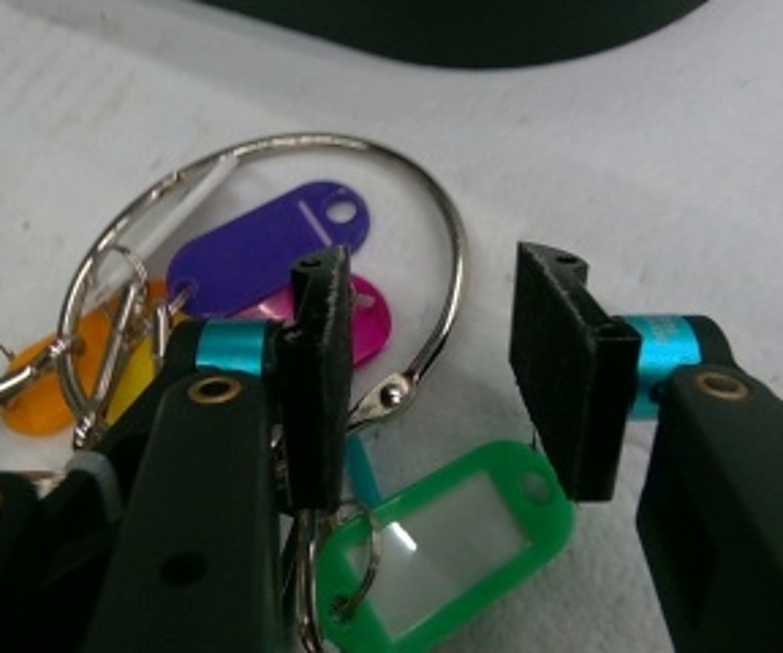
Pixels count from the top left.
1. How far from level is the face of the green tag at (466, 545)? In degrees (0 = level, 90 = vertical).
5°.
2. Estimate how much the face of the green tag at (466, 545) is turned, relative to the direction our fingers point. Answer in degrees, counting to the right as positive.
-8
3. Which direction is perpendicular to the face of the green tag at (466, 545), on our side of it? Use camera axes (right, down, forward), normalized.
[-0.09, -0.38, -0.92]
